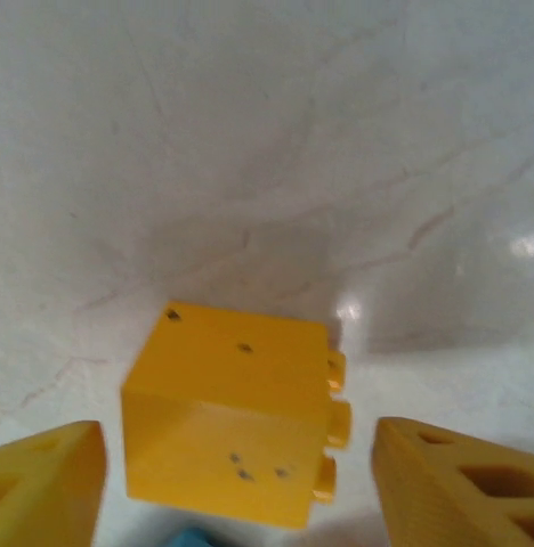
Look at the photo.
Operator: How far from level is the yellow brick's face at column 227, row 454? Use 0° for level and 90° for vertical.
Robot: 2 degrees
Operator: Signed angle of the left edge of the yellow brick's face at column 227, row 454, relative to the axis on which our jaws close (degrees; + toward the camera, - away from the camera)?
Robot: -10
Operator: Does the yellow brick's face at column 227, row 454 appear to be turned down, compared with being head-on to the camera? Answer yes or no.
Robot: yes
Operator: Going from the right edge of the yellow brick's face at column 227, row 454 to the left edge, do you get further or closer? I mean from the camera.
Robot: further
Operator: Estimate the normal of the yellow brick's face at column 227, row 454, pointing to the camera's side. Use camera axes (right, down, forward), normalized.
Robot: (-0.11, 0.41, -0.90)
